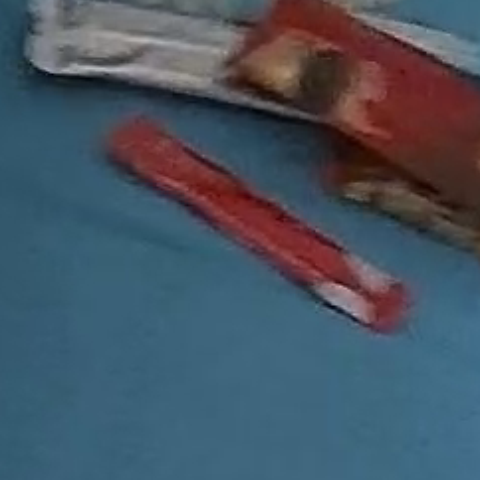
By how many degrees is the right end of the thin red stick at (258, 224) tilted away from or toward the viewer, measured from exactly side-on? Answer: 8° toward the viewer.
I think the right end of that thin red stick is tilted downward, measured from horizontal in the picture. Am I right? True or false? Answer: True.
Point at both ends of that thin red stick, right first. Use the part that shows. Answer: (402, 321) and (112, 130)
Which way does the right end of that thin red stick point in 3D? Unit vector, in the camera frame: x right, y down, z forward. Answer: (0.83, 0.54, -0.14)
